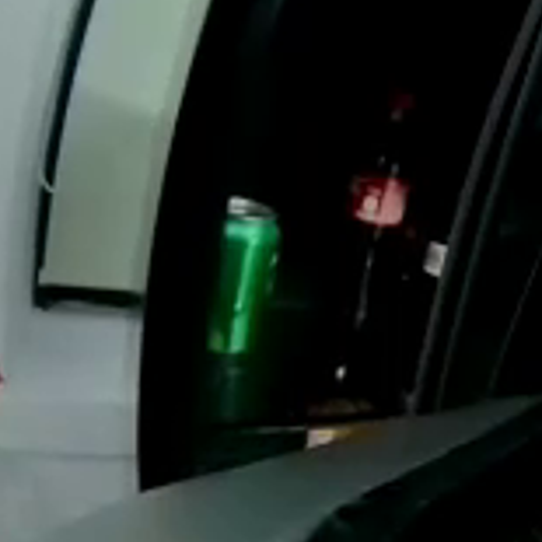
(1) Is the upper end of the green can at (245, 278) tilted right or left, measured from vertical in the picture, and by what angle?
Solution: 8 deg right
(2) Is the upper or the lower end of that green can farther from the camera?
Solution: the lower end
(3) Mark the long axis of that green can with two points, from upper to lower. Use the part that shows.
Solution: (257, 200) and (236, 358)
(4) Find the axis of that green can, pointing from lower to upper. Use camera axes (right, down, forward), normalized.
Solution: [0.14, -0.95, -0.28]
